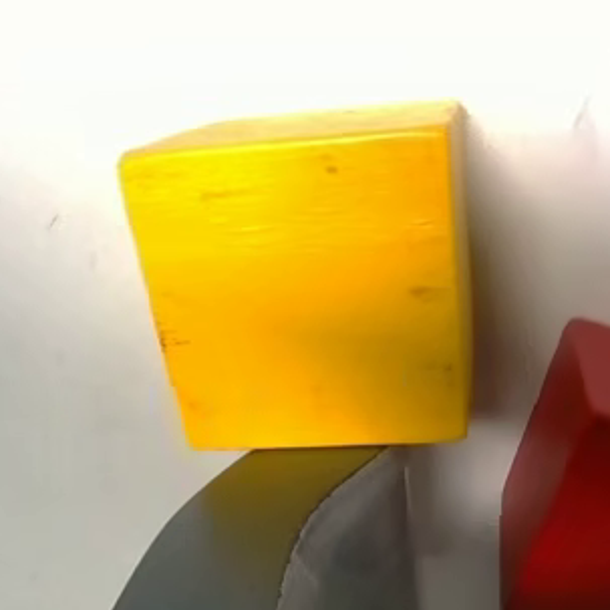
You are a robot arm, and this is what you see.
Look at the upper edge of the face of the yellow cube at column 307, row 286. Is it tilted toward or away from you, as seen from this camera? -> toward me
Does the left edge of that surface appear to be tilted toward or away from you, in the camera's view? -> away from me
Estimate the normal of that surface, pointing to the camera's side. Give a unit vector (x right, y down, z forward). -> (-0.20, 0.31, -0.93)
